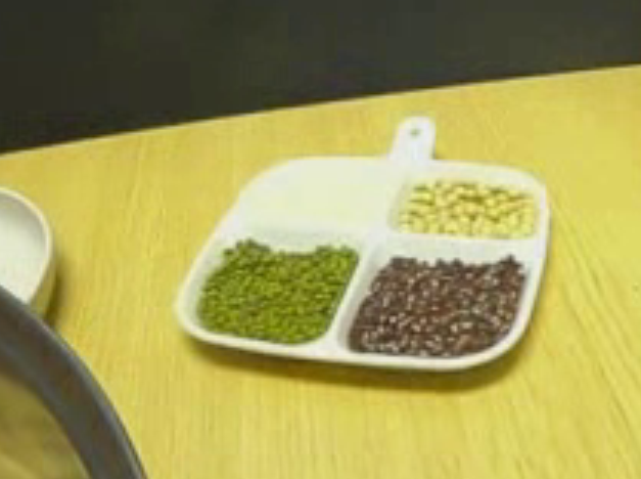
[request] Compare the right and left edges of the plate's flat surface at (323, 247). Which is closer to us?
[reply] right
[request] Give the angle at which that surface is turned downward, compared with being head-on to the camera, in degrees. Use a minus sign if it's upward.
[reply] -52
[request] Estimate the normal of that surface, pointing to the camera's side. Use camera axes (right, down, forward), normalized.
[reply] (-0.16, -0.78, -0.60)
